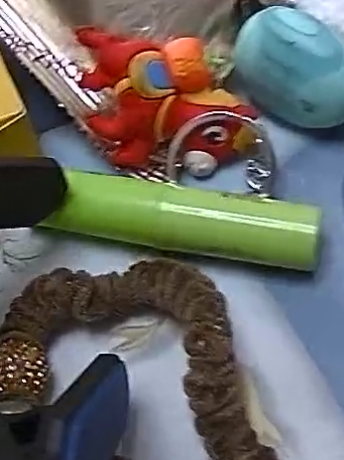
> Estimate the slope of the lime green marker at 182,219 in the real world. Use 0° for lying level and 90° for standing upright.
1 deg
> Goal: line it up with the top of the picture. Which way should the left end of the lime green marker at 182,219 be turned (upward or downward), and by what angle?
turn it downward by 11 deg
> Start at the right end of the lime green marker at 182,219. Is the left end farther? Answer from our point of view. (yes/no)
yes
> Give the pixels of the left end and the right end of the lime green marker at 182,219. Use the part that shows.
46,192 and 318,245
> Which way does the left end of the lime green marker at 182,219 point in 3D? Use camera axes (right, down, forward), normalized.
(-0.94, -0.19, 0.27)
